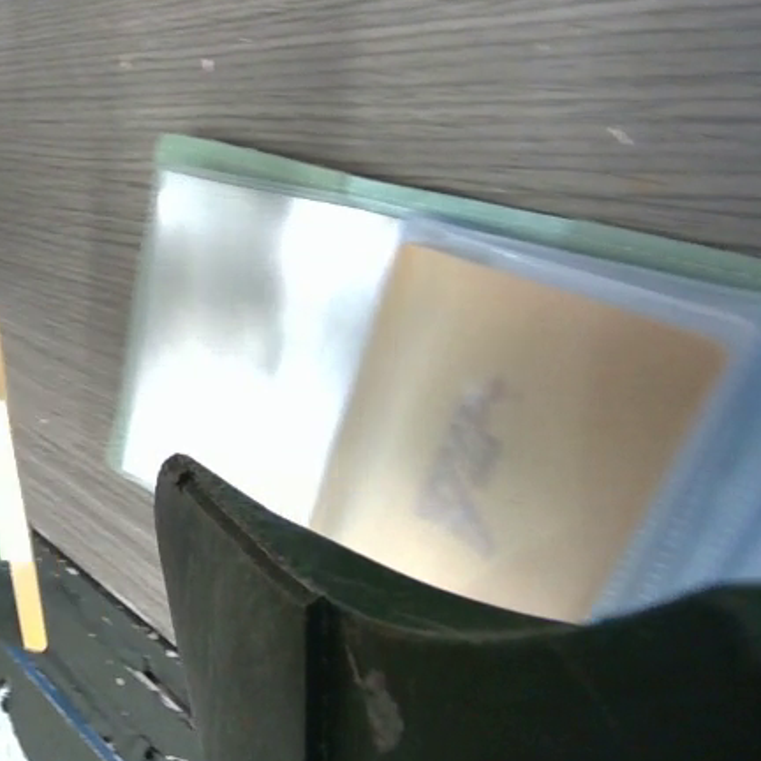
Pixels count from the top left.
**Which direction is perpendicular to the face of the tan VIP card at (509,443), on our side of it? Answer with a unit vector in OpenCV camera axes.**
(-0.52, 0.13, -0.84)

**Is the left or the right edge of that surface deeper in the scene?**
The left edge

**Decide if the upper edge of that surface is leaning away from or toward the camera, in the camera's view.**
Toward the camera

